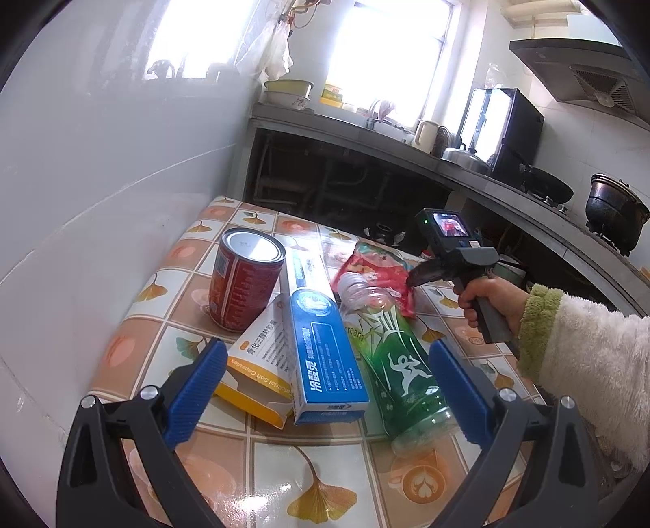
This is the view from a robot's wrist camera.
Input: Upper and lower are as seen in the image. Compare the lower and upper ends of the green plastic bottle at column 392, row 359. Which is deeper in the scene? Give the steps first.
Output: Ends: upper column 349, row 271; lower column 431, row 447
Axis, lower to upper (right, down, forward): [-0.19, -0.52, 0.83]
Result: Upper
